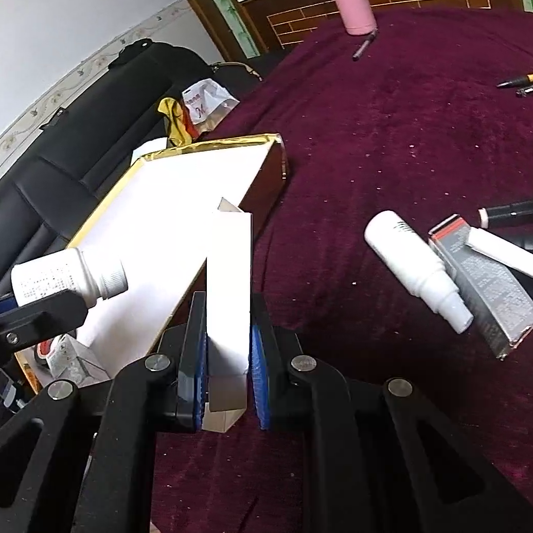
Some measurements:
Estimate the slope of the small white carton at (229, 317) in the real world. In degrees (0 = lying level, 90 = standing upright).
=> 36 degrees.
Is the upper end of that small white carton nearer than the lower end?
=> Yes.
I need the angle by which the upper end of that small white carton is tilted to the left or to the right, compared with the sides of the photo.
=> 1 degree right.
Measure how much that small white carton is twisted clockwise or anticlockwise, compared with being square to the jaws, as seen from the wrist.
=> 1 degree clockwise.
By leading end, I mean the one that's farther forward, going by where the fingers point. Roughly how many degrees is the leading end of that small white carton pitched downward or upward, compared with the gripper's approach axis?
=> 71 degrees up.
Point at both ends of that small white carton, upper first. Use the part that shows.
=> (231, 199) and (226, 432)
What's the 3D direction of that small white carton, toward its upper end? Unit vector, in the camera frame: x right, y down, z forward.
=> x=0.02, y=-1.00, z=-0.08
